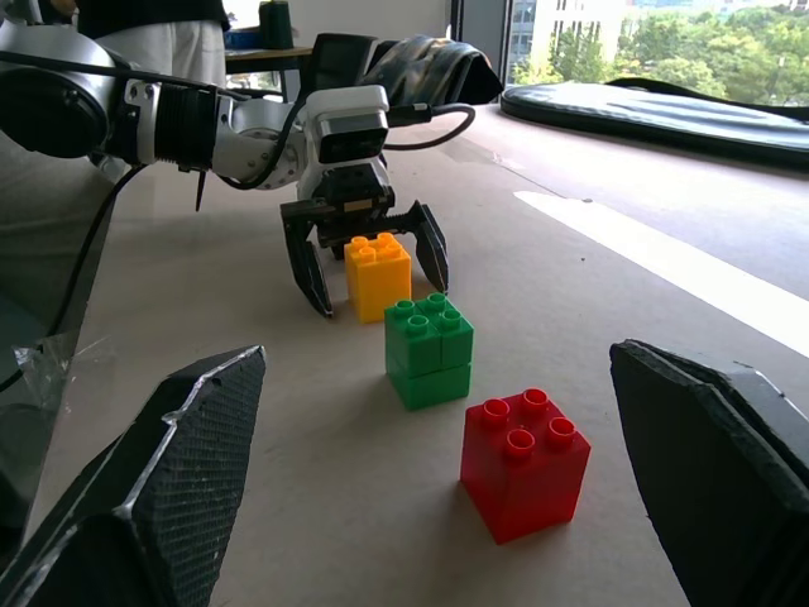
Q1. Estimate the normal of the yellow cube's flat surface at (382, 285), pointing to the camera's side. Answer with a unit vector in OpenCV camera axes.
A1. (0.33, 0.50, -0.80)

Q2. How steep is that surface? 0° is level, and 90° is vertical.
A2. 90°

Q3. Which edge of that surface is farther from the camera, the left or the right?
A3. the right edge

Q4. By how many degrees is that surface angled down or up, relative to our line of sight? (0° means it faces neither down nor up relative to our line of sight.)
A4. down by 30°

